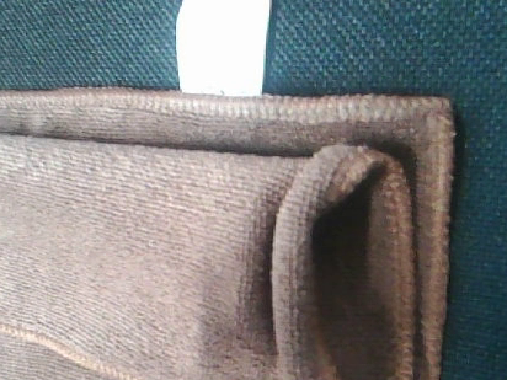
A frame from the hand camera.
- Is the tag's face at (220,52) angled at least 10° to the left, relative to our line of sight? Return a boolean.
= true
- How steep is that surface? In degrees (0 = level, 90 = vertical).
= 3°
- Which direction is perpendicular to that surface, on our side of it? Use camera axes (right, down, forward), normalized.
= [-0.47, 0.05, -0.88]
